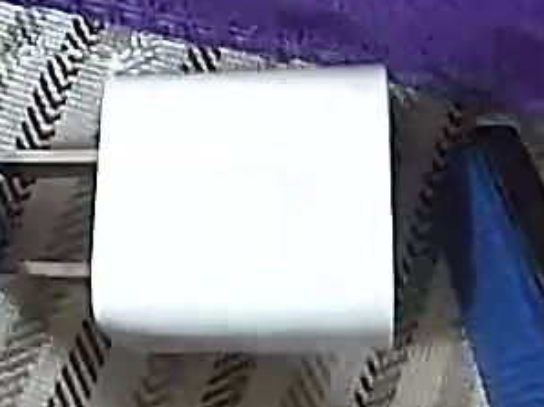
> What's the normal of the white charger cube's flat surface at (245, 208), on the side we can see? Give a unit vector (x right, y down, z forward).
[-0.07, -0.12, -0.99]
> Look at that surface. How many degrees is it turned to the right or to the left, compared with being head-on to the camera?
6 degrees to the left
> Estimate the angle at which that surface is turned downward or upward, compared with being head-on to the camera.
7 degrees upward
